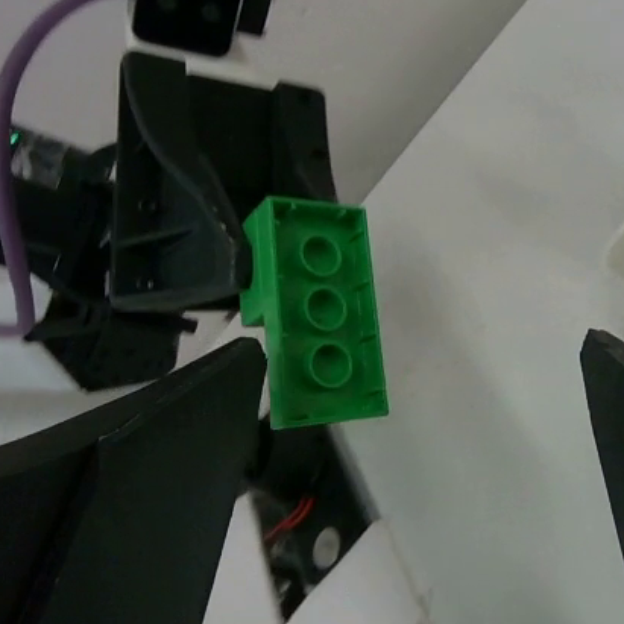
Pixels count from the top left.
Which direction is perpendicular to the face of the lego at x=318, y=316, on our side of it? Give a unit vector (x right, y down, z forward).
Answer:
x=0.37, y=-0.26, z=-0.89
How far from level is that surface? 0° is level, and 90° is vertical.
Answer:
74 degrees.
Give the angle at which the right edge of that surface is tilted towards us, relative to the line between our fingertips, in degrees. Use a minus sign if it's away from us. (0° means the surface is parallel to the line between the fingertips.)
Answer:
-34
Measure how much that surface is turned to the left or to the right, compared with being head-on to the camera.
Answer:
23 degrees right.
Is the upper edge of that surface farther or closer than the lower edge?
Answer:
Farther.
